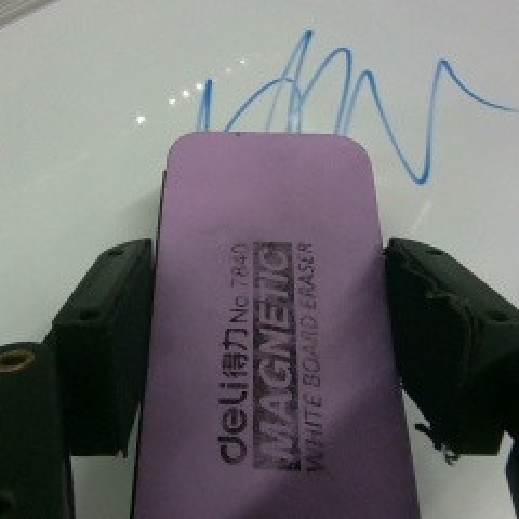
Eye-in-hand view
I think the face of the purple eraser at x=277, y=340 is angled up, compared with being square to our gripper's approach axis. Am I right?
yes

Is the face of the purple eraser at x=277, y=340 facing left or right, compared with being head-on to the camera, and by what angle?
right by 6°

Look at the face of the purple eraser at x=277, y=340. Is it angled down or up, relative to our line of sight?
up

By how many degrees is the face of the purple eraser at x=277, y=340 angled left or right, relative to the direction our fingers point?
0°

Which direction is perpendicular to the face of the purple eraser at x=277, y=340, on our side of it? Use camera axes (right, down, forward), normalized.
x=0.07, y=-0.45, z=-0.89

